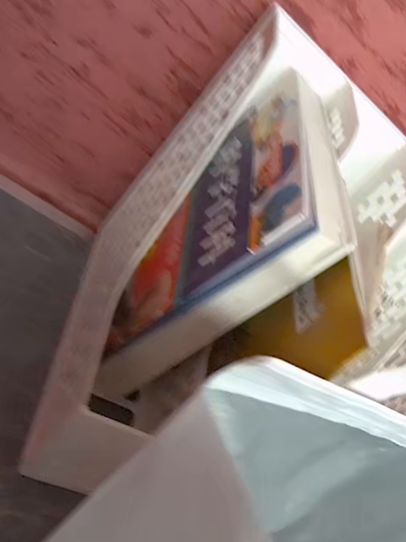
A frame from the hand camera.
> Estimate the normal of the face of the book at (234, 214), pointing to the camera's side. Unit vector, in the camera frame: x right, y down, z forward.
x=-0.72, y=-0.54, z=-0.44
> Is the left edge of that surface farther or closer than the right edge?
Farther.
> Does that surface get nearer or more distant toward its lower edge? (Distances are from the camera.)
Nearer.
